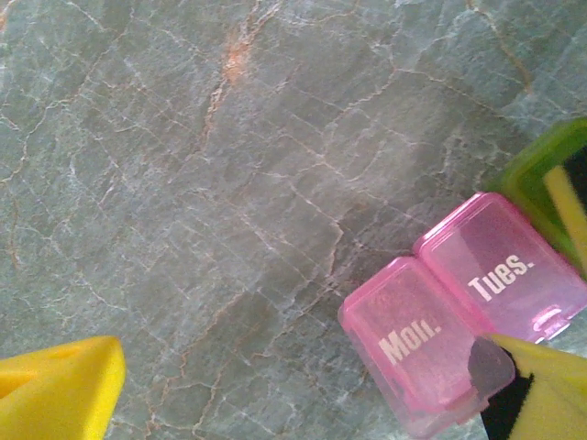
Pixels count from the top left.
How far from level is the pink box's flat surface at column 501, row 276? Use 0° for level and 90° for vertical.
1 degree
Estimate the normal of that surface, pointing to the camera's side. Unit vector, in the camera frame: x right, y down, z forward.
(-0.19, -0.04, -0.98)
